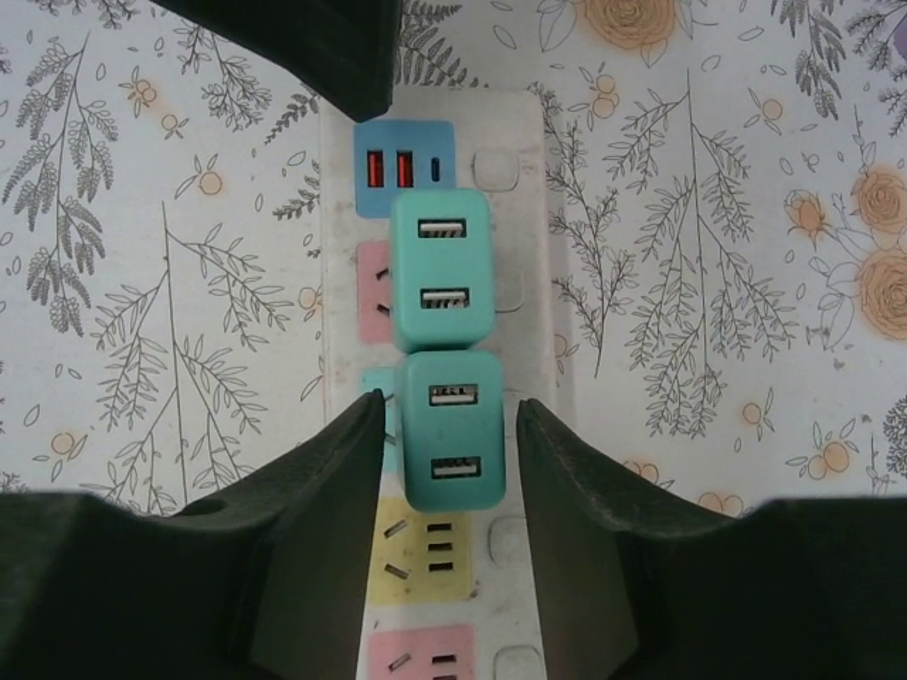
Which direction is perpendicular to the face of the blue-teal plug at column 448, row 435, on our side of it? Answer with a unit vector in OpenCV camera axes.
[0.12, -0.06, -0.99]
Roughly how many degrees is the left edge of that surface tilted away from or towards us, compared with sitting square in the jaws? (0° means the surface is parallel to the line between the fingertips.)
7 degrees towards
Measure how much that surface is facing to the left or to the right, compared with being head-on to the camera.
6 degrees right
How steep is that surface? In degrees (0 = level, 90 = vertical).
1 degree
